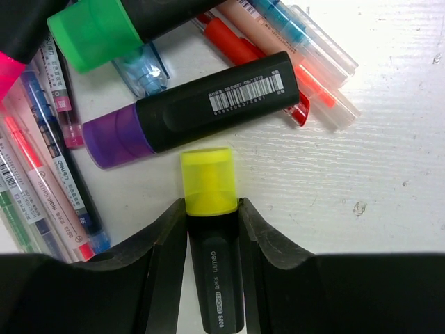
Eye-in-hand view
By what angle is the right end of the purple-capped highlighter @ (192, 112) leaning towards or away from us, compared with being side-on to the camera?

Towards by 13°.

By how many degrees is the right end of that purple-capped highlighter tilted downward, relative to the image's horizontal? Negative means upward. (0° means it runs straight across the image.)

-21

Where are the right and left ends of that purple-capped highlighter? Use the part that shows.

(294, 74) and (89, 151)

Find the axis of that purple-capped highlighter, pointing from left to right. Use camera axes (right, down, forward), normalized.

x=0.94, y=-0.31, z=-0.17

